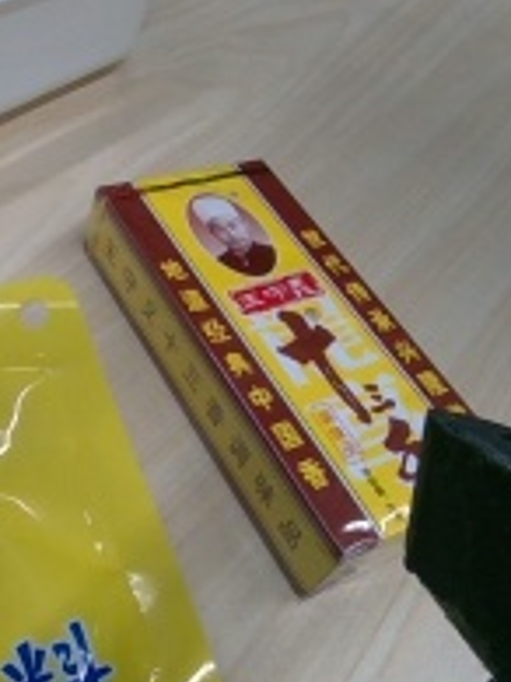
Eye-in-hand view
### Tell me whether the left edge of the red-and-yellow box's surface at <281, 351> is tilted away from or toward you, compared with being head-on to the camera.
toward

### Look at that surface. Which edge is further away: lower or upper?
upper

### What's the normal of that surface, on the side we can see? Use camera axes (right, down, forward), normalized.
(0.34, -0.63, -0.70)

